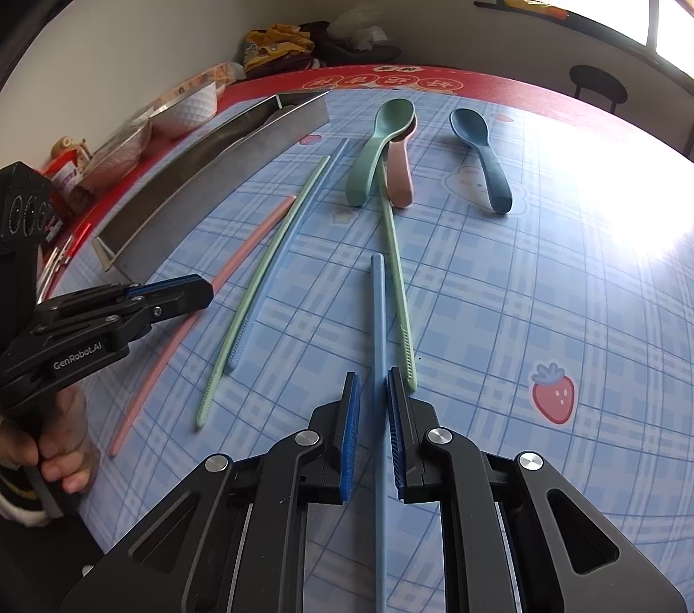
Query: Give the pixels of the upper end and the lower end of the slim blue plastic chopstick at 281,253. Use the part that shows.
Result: 348,139 and 227,374
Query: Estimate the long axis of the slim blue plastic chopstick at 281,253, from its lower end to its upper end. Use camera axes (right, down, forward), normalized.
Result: x=0.26, y=-0.85, z=0.46
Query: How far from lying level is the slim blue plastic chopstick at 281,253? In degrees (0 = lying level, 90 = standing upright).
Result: 0°.
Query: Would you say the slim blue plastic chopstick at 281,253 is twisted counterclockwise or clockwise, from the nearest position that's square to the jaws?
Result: CW.
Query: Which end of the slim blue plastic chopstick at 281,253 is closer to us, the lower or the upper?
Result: Lower.
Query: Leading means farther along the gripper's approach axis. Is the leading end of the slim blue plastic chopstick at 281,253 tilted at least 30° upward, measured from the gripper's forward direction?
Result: Yes.
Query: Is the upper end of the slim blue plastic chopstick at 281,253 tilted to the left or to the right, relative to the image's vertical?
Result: Right.
